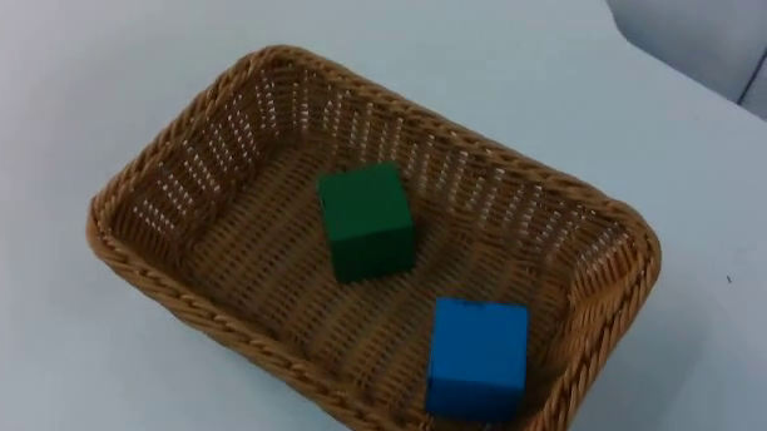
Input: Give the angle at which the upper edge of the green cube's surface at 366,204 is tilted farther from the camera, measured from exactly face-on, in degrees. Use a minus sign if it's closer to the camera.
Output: 36
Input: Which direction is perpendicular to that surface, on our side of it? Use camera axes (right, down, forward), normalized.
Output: x=-0.01, y=-0.58, z=-0.81
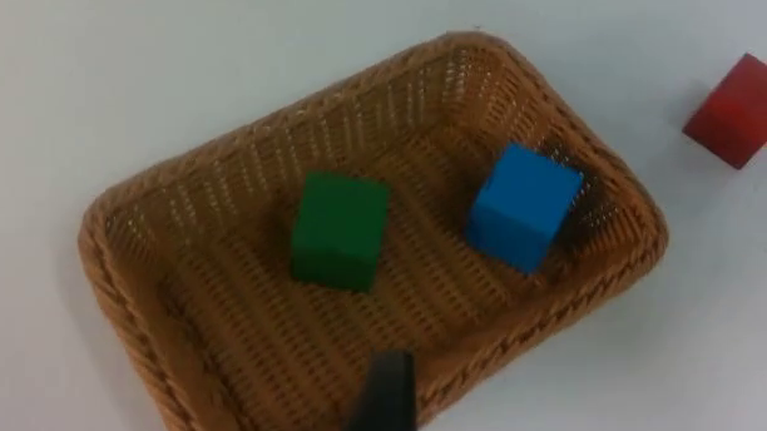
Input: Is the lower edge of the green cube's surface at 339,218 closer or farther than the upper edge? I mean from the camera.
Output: closer
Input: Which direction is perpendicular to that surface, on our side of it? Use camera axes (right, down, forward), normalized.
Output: x=0.10, y=-0.48, z=-0.87
